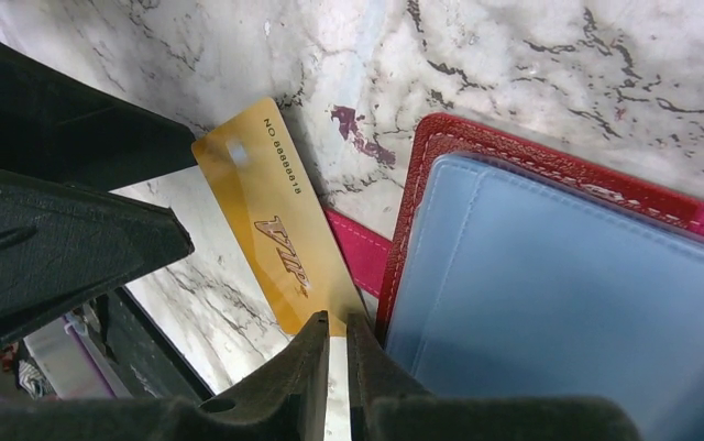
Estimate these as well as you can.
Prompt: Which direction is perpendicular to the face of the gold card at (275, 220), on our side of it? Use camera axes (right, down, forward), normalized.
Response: x=-0.57, y=0.35, z=-0.74

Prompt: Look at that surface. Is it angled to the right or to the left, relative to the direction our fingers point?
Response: to the left

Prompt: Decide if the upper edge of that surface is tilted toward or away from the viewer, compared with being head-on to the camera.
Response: toward the viewer

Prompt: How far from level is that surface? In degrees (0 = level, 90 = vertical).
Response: 6 deg

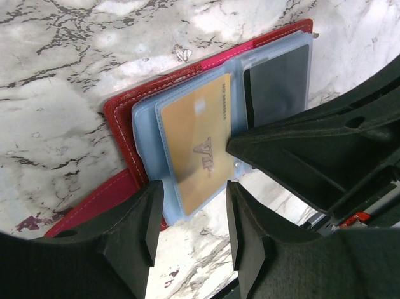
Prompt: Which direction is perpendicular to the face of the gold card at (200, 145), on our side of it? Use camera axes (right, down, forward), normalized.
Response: x=0.67, y=0.38, z=-0.64

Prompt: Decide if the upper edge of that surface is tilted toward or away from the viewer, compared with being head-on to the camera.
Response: toward the viewer

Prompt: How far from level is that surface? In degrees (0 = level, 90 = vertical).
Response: 5 deg

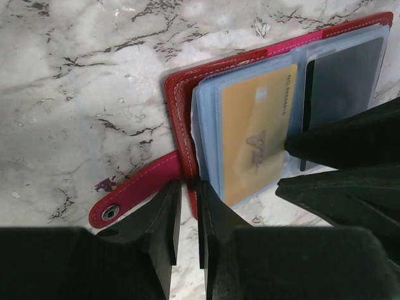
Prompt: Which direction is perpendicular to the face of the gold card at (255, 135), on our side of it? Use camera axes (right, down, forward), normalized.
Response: x=0.51, y=0.45, z=-0.73

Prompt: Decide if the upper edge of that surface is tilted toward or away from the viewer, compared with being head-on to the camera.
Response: toward the viewer

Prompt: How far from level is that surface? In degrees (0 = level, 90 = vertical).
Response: 5 deg

